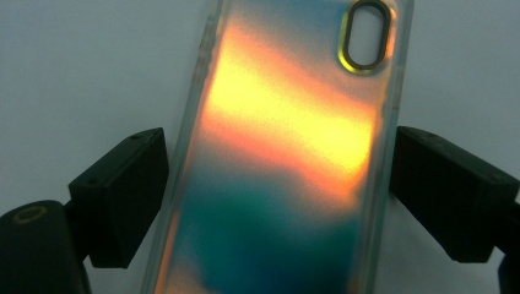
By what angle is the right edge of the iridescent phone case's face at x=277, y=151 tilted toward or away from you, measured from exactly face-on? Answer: 6° away
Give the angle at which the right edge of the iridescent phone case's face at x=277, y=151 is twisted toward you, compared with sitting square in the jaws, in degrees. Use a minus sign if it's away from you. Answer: -2
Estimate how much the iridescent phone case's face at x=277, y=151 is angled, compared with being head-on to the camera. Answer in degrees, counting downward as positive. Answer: -14
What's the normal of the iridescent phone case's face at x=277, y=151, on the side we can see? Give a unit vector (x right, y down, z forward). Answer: x=0.04, y=-0.26, z=-0.96
